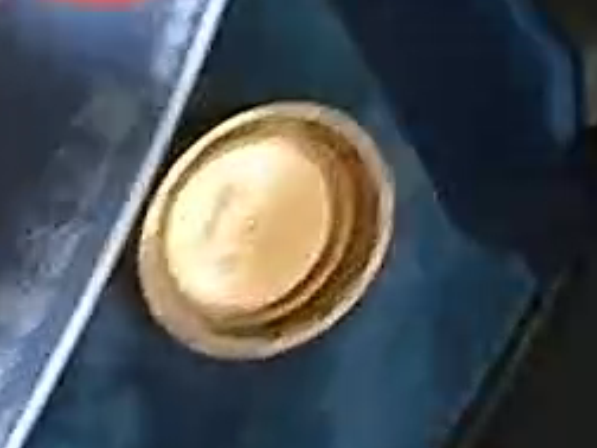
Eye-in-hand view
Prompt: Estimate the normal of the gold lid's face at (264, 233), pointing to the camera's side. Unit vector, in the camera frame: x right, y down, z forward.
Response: (0.47, 0.17, -0.87)

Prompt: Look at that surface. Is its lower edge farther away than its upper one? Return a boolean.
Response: True

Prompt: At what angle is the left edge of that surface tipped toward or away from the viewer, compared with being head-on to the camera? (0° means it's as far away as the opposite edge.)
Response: Toward the viewer by 27°.

